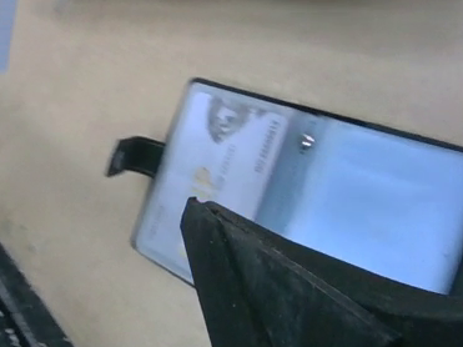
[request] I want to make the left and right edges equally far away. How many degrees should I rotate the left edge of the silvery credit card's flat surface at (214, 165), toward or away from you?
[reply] turn it 32° toward me
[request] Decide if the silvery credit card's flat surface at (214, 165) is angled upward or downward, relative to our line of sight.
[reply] upward
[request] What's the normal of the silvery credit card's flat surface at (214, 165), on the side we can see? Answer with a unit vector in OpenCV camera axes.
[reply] (-0.50, -0.14, -0.86)
